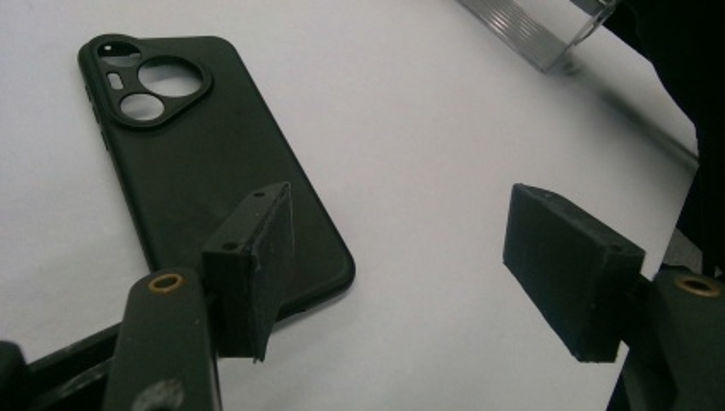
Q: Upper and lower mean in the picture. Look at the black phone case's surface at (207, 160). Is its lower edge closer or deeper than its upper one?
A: Closer
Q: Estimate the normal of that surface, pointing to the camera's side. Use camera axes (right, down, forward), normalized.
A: x=0.34, y=-0.50, z=-0.80
